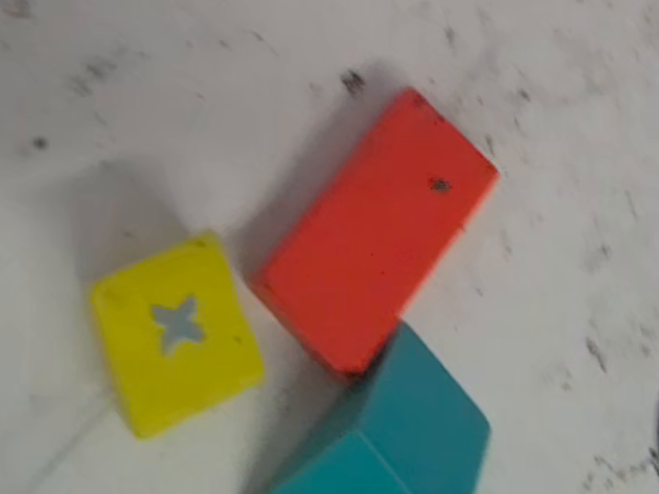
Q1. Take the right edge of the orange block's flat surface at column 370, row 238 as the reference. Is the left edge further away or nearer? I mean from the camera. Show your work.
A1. Normal (right, down, forward): (0.25, -0.06, -0.97)
Result: Nearer

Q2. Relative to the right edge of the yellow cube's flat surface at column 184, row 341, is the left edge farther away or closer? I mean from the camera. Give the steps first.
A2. Normal (right, down, forward): (0.28, -0.05, -0.96)
Result: Closer

